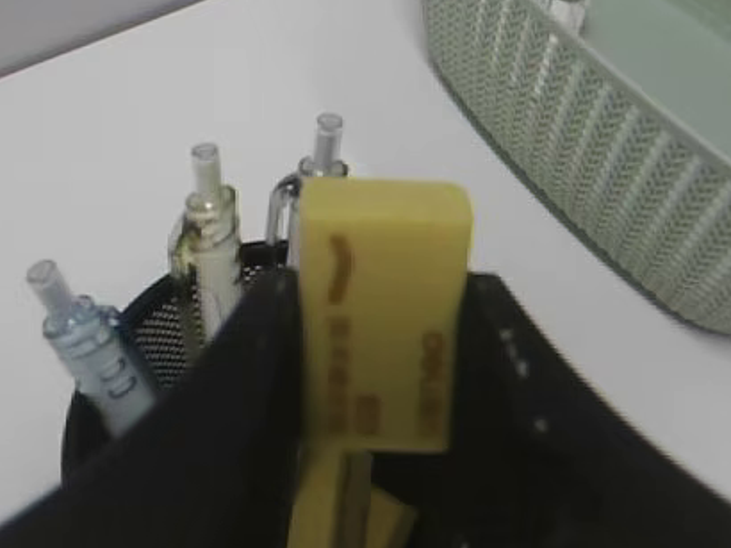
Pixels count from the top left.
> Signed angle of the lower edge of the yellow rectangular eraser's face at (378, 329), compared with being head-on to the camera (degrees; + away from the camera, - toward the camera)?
34
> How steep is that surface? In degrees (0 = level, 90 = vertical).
60°.
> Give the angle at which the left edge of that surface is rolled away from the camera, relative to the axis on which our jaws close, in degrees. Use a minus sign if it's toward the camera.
-3
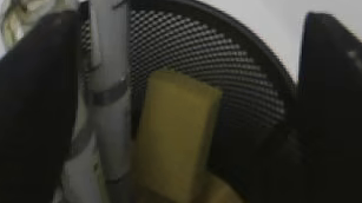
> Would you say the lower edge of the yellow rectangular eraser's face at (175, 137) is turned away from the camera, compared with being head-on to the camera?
Yes.
